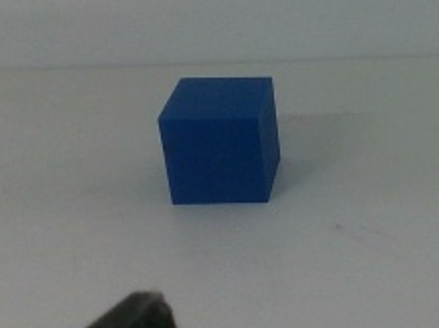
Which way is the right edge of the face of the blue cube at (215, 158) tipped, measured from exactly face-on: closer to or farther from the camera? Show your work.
Normal (right, down, forward): (-0.20, 0.51, -0.84)
Result: closer to the camera
